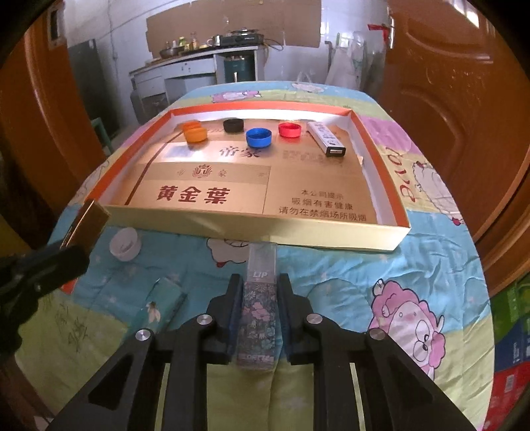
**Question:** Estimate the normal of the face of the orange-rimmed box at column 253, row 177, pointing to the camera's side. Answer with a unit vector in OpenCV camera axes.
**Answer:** [-0.01, -0.61, -0.80]

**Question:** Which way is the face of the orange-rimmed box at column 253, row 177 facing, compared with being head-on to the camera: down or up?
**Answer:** Up

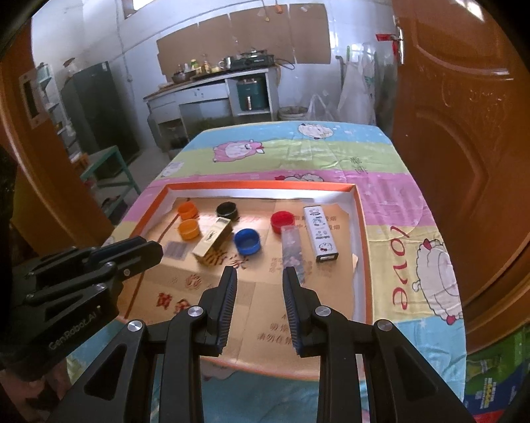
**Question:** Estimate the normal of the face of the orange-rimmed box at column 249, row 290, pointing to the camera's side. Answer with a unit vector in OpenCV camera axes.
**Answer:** [-0.12, -0.70, -0.70]

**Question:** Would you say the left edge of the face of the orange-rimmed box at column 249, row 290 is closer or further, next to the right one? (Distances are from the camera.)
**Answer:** Further

